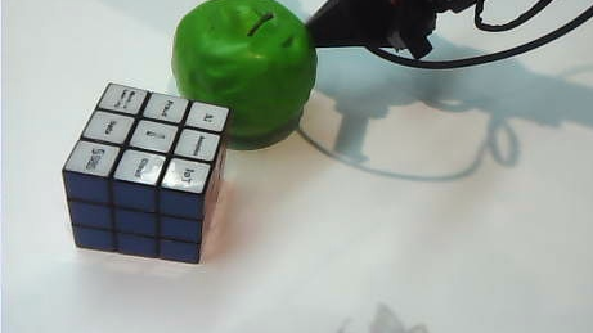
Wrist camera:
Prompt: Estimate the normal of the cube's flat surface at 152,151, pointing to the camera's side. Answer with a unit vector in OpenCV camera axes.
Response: (0.15, -0.63, -0.76)

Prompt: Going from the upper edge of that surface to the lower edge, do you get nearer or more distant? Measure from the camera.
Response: nearer

